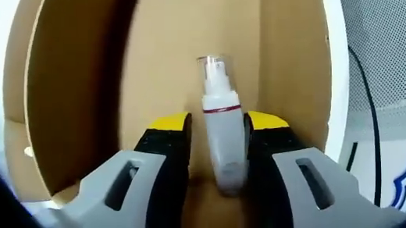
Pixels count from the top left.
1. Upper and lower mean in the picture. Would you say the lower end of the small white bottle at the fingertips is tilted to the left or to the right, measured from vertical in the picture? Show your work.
Ends: lower 235,195; upper 214,55
Result: Right
